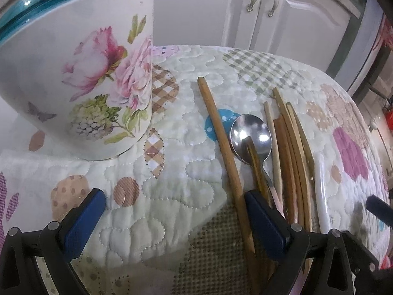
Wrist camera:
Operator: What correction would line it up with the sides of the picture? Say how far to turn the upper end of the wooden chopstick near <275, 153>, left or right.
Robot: Turn it right by 7°
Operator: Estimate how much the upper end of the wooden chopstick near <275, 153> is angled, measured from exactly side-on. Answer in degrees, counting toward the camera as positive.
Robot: -32
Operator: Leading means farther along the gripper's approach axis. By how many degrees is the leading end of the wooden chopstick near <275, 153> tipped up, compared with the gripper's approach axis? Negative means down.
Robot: 44
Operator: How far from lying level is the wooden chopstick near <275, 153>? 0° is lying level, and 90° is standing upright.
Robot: 1°
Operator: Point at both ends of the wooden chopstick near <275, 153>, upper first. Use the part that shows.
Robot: <266, 101> and <278, 205>
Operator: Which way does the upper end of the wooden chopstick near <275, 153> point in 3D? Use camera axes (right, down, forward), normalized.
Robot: [0.12, -0.85, 0.52]
